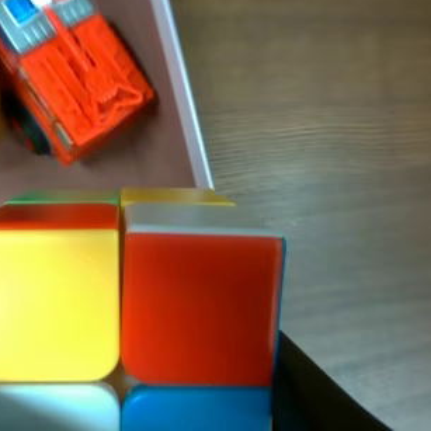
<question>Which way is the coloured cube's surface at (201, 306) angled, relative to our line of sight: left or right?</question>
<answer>right</answer>
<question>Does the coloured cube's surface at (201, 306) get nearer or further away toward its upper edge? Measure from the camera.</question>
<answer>nearer</answer>
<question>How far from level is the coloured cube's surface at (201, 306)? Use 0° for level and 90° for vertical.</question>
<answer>19°</answer>
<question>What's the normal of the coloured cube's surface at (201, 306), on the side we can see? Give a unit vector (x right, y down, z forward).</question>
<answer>x=0.18, y=0.18, z=-0.97</answer>
